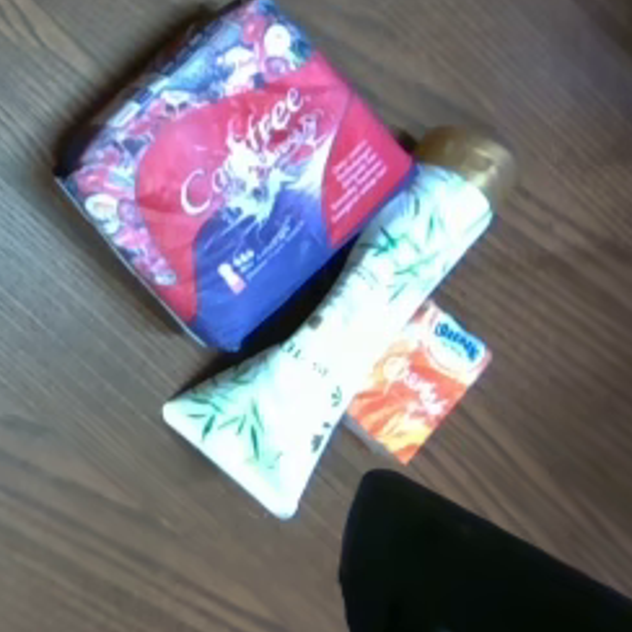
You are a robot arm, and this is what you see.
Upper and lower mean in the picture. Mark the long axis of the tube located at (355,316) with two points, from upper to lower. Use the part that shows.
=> (497,142) and (225,474)
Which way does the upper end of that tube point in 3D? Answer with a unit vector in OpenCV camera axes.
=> x=0.58, y=-0.77, z=0.25
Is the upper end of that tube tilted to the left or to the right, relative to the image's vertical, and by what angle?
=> 39° right
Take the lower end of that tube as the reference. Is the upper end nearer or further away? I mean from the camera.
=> Further away
